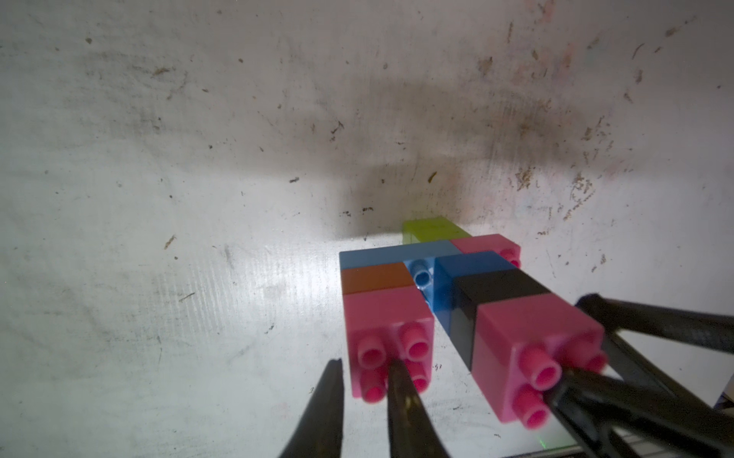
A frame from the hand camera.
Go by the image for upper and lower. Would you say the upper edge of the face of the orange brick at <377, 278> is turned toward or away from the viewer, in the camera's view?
away from the viewer

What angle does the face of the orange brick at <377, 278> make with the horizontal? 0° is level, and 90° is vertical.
88°

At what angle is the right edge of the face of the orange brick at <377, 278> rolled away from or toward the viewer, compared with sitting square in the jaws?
toward the viewer by 4°

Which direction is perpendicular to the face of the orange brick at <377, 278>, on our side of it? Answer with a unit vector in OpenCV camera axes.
x=-0.07, y=-0.93, z=-0.37

